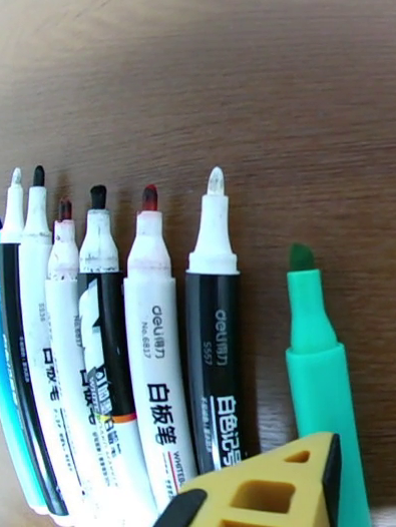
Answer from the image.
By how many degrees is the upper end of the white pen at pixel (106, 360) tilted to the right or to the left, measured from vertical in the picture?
8° left
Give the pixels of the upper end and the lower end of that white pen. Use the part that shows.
(100, 185) and (145, 526)
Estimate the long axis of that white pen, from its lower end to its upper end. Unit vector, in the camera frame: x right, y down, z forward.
(-0.03, -1.00, 0.04)
